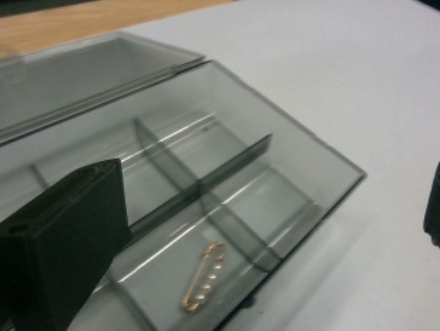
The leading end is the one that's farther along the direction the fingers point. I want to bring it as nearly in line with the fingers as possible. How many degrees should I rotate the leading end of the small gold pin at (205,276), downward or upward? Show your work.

Ends: upper (222,242); lower (187,312)
Axis, lower to upper (right, down, forward): x=0.42, y=-0.69, z=0.59
Fingers: x=0.08, y=-0.32, z=0.94
Result: turn it downward by 29°

